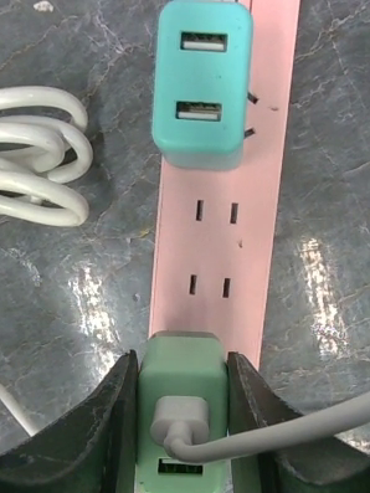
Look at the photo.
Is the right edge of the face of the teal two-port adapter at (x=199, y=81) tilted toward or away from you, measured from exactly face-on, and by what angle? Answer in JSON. {"direction": "toward", "degrees": 4}
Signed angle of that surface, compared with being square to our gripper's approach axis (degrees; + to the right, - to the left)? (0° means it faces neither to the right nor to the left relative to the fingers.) -6
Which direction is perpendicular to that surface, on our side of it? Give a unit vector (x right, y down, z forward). (-0.09, 0.04, -0.99)
